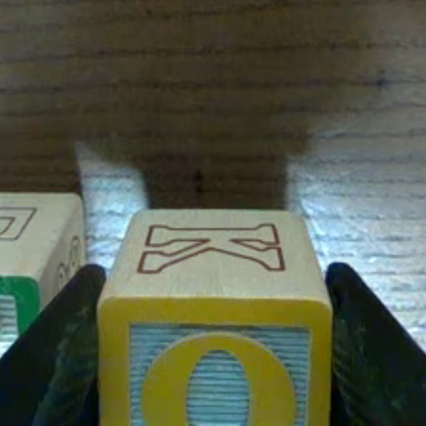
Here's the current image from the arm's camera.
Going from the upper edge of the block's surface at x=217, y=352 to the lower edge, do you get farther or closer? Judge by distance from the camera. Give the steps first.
Normal (right, down, forward): (0.02, 0.37, -0.93)
Result: Farther

